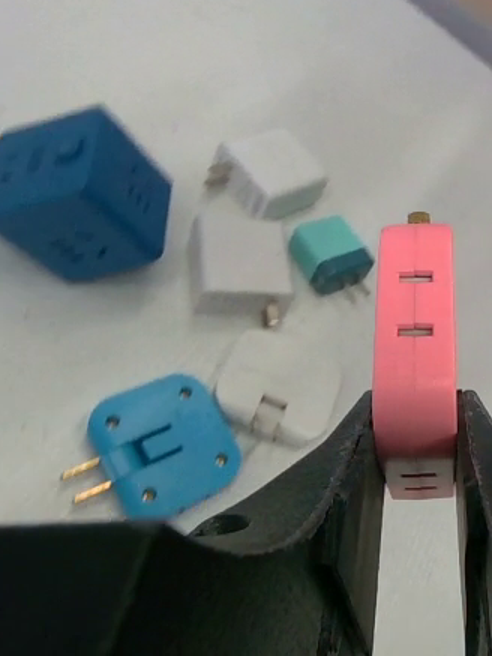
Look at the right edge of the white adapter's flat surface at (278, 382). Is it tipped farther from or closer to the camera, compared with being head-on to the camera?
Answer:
Farther
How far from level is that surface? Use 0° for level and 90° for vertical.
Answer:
2 degrees
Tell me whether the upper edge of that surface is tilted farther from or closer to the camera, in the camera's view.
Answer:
Farther
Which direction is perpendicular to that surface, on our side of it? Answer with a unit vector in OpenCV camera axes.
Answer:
x=0.24, y=-0.46, z=-0.86
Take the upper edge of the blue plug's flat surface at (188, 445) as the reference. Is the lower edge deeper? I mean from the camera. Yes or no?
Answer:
No
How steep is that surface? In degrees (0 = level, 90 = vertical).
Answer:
1 degree
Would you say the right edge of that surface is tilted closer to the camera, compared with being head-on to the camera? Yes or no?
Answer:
No
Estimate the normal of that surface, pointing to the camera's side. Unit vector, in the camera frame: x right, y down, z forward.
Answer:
x=0.23, y=-0.48, z=-0.85
